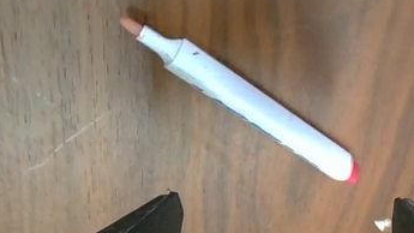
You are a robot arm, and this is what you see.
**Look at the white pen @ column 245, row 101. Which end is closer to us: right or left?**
Left.

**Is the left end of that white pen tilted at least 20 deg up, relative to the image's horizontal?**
Yes.

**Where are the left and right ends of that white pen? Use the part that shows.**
column 122, row 17 and column 358, row 178

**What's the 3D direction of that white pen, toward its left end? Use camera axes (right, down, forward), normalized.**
[-0.81, -0.53, -0.24]

